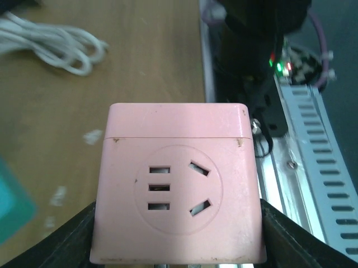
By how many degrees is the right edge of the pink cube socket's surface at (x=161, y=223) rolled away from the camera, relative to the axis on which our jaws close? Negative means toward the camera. 1
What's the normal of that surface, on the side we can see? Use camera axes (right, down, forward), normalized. x=0.00, y=-0.36, z=-0.93
